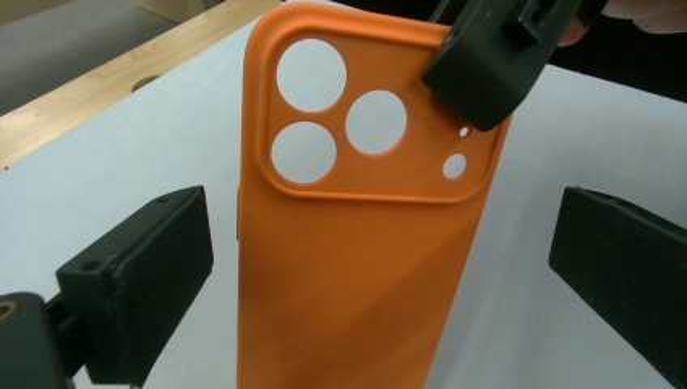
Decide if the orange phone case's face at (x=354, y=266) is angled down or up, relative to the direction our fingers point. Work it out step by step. Normal (right, down, forward): (0.13, 0.45, -0.88)
Fingers: (0.00, -0.30, 0.95)
Result: Down
